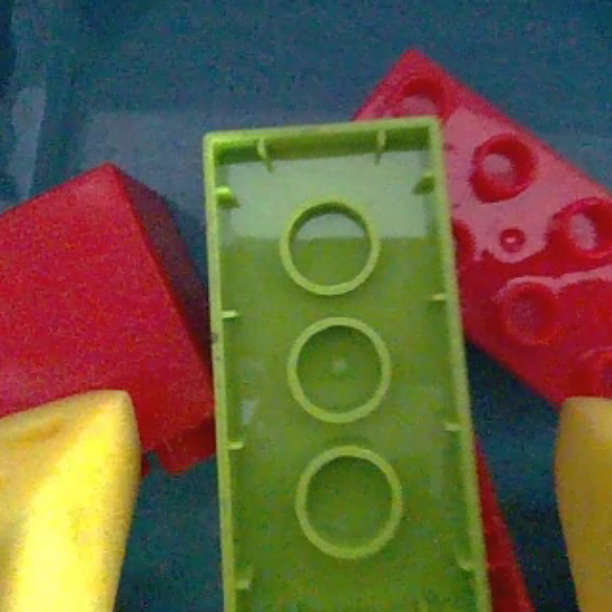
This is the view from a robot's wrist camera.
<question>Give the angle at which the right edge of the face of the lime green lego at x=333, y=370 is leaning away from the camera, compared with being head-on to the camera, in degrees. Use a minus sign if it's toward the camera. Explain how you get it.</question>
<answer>Normal (right, down, forward): x=-0.04, y=-0.02, z=-1.00
Result: 0</answer>
